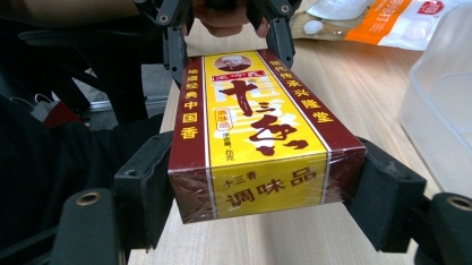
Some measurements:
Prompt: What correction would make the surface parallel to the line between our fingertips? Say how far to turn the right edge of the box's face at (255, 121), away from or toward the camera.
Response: turn it away from the camera by 4°

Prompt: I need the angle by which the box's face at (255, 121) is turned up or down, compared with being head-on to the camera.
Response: up by 55°

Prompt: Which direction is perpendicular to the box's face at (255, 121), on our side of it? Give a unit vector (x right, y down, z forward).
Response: [-0.05, -0.79, -0.61]

